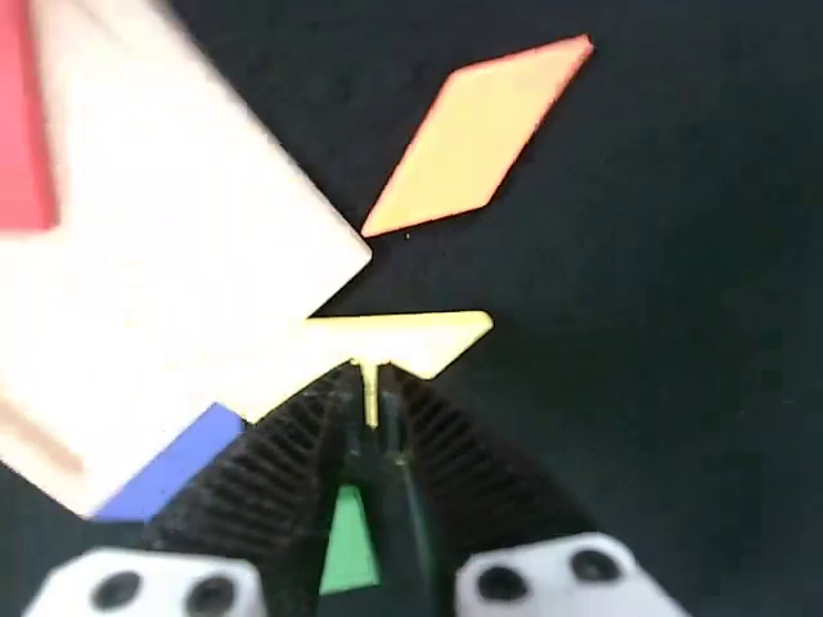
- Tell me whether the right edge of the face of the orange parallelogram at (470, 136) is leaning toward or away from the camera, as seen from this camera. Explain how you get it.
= Normal (right, down, forward): (0.15, 0.31, -0.94)
Result: Away.
